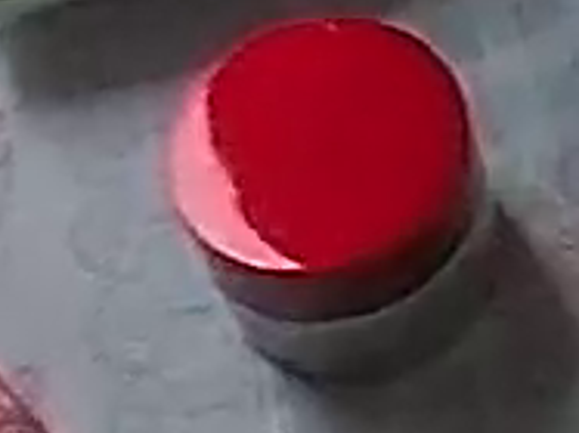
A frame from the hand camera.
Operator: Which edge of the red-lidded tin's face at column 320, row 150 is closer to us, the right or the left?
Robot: The right edge.
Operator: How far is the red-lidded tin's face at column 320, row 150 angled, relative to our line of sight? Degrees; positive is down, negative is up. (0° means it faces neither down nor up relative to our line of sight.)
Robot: -30
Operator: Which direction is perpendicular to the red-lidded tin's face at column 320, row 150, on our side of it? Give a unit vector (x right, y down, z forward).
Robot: [-0.24, -0.45, -0.86]
